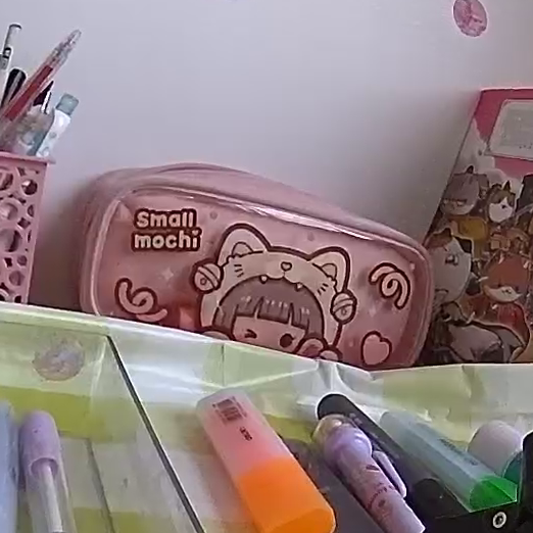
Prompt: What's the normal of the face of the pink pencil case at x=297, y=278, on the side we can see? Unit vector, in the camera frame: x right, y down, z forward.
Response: x=0.38, y=0.17, z=-0.91

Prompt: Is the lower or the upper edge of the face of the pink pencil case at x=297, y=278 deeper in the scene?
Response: Lower.

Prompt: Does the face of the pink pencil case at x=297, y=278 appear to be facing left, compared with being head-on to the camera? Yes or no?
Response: No.

